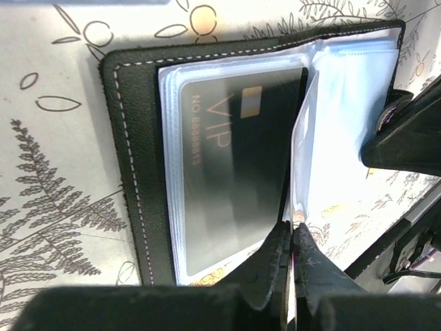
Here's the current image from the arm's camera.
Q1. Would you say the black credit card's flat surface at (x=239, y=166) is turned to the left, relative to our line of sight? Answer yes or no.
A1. No.

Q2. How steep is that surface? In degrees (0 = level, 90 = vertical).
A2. 1°.

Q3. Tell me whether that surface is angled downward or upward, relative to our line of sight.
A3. Down.

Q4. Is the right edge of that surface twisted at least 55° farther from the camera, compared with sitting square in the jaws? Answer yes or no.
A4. No.

